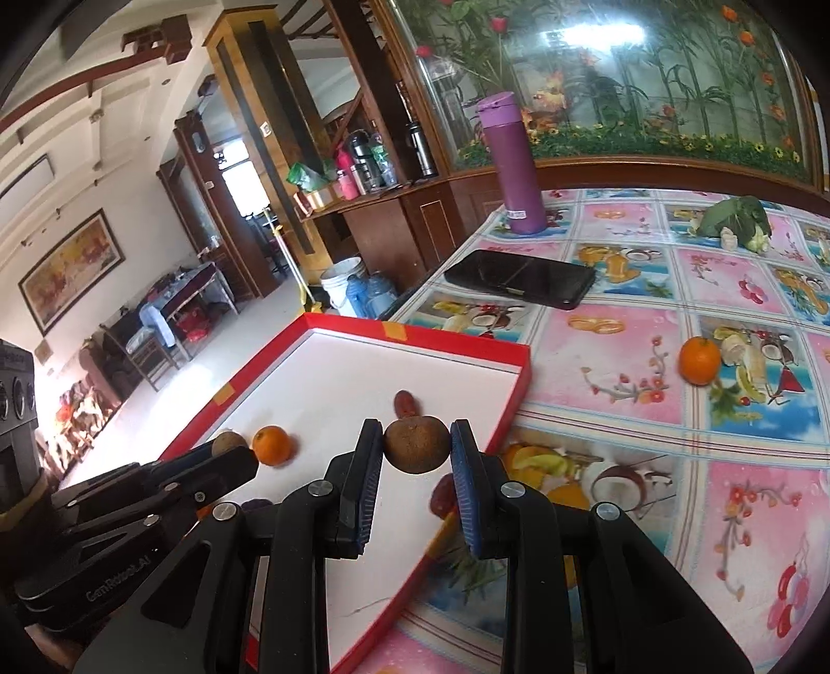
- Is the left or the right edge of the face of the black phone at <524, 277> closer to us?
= the right edge
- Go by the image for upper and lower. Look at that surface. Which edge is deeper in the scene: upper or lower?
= the upper edge
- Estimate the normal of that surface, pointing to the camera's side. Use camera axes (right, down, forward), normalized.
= (-0.29, -0.75, -0.59)
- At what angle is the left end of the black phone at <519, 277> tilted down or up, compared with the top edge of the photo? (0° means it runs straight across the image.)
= up by 11°
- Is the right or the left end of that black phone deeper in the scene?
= the left end
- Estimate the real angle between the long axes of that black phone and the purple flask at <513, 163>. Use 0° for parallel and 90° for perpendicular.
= 87°
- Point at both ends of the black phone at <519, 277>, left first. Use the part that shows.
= <445, 264> and <592, 293>
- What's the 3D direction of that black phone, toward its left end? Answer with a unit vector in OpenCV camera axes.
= (-0.68, -0.26, 0.69)
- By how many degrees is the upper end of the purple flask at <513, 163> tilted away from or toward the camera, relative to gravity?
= 0°
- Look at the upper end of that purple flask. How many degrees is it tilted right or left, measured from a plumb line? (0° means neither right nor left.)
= 0°
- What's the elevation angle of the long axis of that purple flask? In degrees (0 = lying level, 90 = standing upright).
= 90°
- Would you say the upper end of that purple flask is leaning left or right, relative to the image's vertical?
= left
